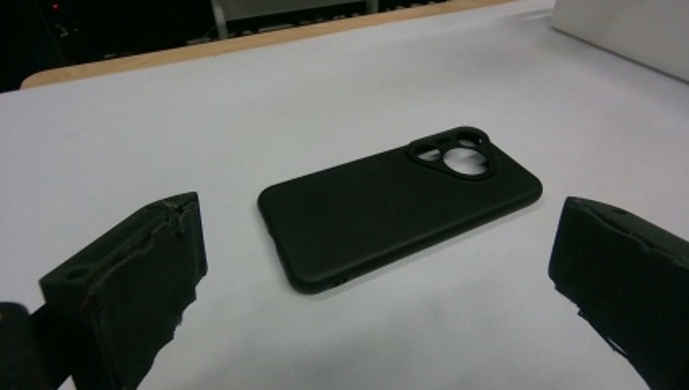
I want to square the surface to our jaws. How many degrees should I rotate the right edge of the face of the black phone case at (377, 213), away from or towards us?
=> 0°
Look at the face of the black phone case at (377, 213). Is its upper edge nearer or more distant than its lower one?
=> more distant
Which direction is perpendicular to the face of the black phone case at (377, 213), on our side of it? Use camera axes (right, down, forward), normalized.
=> x=0.01, y=-0.70, z=-0.71
